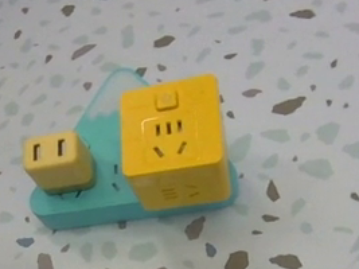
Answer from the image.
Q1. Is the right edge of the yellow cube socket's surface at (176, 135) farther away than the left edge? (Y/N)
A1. N

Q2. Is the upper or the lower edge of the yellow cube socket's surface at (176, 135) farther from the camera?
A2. Upper

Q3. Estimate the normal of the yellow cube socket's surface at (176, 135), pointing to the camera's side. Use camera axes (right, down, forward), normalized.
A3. [-0.16, -0.46, -0.87]

